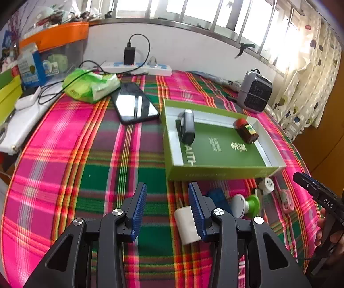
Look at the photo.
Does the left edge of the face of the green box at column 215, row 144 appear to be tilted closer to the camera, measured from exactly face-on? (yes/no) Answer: yes
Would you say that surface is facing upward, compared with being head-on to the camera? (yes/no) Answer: yes
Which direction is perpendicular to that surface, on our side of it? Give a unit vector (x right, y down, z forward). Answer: x=0.22, y=-0.66, z=-0.72
